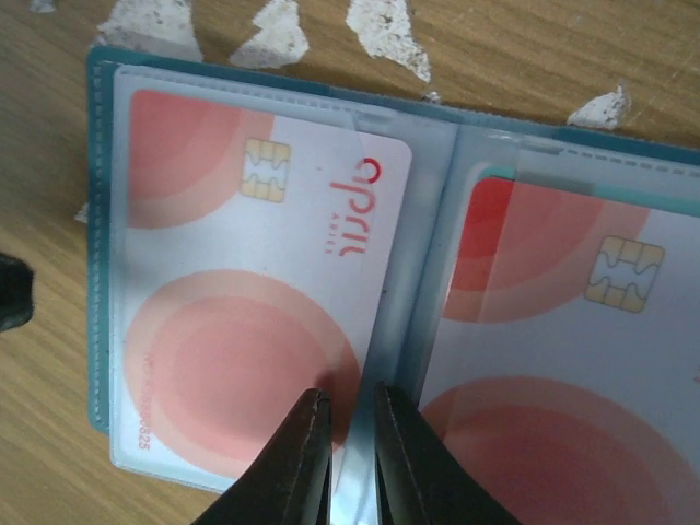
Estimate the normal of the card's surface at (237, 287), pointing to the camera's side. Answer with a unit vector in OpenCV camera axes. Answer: x=-0.19, y=0.24, z=-0.95
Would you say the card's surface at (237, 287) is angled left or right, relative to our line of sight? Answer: left
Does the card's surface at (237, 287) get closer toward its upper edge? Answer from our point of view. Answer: yes
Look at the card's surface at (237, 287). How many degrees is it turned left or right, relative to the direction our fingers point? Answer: left by 11 degrees
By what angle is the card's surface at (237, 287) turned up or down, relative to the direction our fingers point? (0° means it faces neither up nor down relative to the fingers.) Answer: up by 12 degrees
